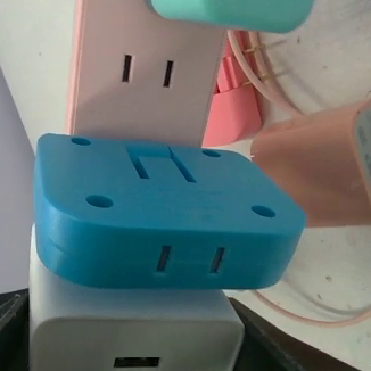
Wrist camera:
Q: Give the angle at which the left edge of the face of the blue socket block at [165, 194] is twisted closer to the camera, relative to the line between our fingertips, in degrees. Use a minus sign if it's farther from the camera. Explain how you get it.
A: Normal (right, down, forward): x=0.21, y=-0.89, z=-0.40
Line between the fingertips: x=0.99, y=0.01, z=0.12
Result: 9
